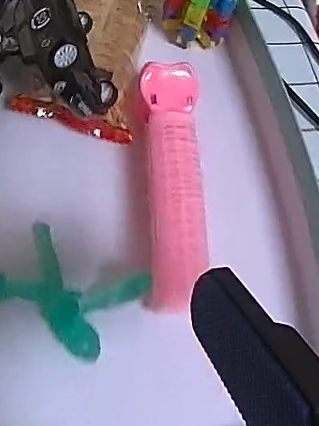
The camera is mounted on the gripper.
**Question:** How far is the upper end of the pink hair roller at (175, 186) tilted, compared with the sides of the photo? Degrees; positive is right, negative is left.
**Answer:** -3

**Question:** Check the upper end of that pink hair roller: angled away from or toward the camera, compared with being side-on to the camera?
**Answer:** Away from the camera

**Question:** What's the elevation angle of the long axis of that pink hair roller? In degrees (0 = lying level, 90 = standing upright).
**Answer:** 5°

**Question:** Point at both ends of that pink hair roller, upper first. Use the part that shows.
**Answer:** (163, 60) and (177, 313)

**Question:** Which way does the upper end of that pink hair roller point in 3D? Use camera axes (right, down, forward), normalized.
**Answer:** [-0.04, -0.95, 0.30]

